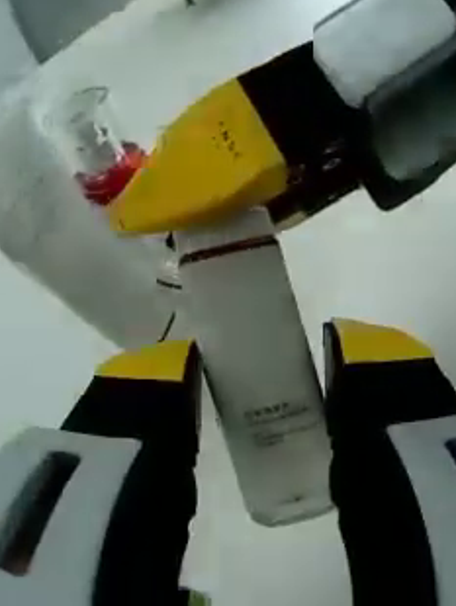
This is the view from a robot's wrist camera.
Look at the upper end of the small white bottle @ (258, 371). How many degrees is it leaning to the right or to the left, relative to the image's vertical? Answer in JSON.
{"direction": "left", "degrees": 14}
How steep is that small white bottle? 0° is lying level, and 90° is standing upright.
39°.
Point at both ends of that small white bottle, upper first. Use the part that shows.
(223, 216) and (299, 520)
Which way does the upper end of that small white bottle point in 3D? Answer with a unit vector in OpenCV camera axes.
[-0.21, -0.97, -0.07]
